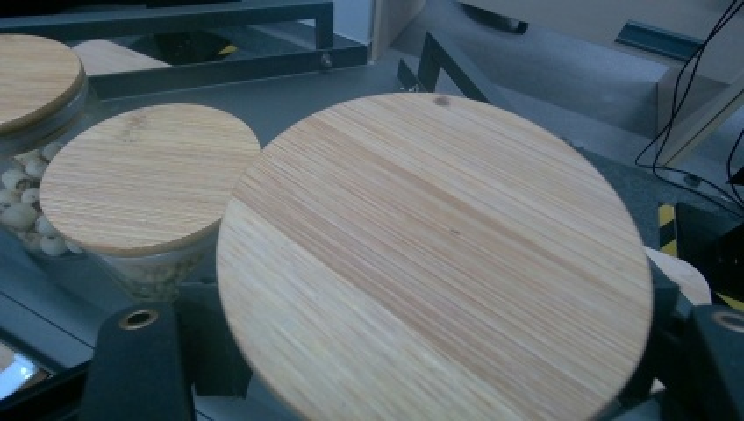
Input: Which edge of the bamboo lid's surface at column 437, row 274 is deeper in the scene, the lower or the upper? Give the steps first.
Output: Normal (right, down, forward): [0.01, -0.56, -0.83]
Result: The upper edge
